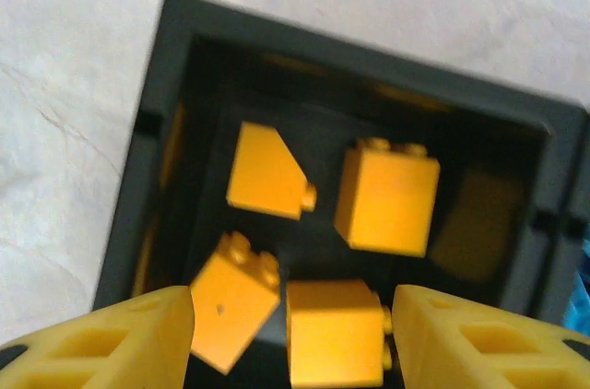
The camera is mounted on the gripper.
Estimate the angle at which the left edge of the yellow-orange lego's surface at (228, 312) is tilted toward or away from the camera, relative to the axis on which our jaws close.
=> toward by 5 deg
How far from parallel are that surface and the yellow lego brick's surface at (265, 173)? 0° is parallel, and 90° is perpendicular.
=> 2 deg
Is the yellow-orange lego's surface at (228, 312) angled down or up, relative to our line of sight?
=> down
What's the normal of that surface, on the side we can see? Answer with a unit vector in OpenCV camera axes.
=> [0.10, 0.14, -0.98]
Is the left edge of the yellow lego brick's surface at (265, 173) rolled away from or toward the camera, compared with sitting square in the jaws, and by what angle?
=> toward by 6 deg
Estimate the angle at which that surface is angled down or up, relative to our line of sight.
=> down by 6 deg
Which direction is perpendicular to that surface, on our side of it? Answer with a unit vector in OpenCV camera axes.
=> [0.13, 0.16, -0.98]
